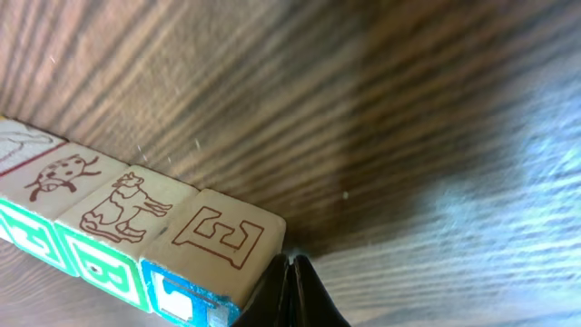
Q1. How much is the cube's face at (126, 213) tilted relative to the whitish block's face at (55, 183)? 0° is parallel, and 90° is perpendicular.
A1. 1°

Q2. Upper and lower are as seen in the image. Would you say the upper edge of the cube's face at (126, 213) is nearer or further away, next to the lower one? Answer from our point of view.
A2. further away

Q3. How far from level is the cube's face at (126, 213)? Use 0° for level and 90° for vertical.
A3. 83°

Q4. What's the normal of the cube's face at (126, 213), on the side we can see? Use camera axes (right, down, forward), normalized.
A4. x=0.08, y=-0.73, z=-0.68

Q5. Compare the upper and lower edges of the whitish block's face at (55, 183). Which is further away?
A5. upper

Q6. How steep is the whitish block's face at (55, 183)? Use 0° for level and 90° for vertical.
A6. 84°

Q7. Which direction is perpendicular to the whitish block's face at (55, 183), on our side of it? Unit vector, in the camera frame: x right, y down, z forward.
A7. x=0.09, y=-0.74, z=-0.67

